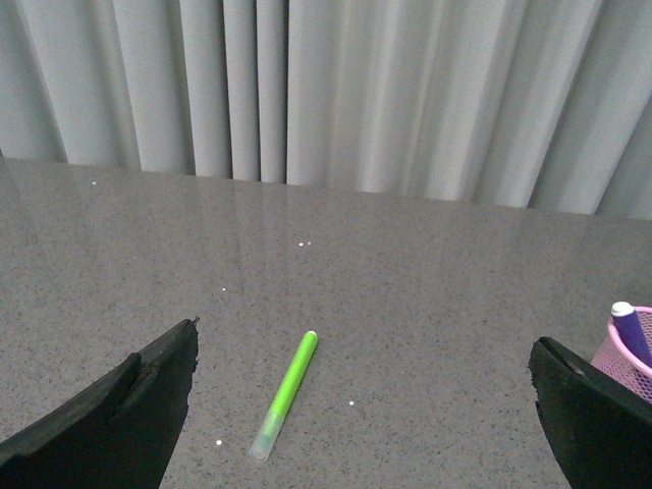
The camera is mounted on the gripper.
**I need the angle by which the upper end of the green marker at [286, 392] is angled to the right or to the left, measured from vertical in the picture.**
23° right.

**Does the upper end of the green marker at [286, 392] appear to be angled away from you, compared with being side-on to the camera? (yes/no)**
Yes.

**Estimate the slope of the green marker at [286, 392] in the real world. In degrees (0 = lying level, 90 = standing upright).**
7°.

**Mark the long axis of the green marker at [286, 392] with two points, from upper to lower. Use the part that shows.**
[313, 331] and [257, 459]

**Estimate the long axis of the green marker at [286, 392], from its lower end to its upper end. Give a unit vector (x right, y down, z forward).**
(0.30, -0.58, 0.76)

